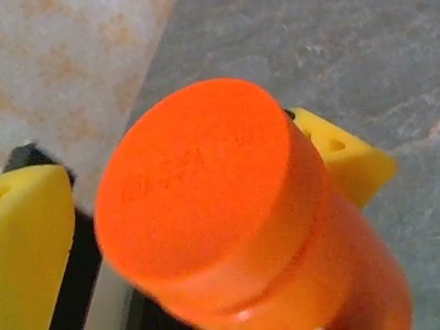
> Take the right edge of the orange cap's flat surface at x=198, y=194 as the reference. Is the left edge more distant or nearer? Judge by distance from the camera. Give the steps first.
Normal (right, down, forward): x=-0.38, y=-0.50, z=-0.78
Result: more distant
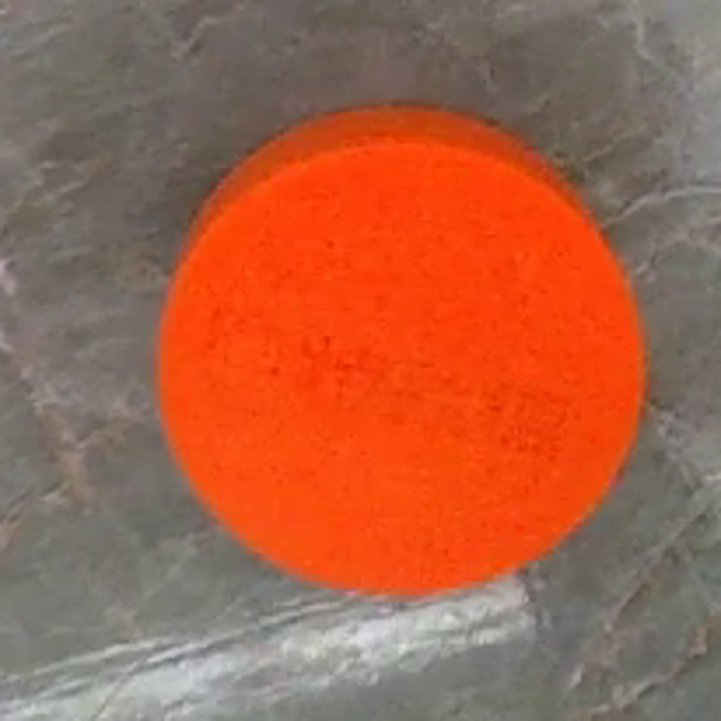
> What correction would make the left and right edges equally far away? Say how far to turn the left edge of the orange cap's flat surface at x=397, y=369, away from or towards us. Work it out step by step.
Normal (right, down, forward): x=0.02, y=0.36, z=-0.93
Result: turn it 3 degrees away from us
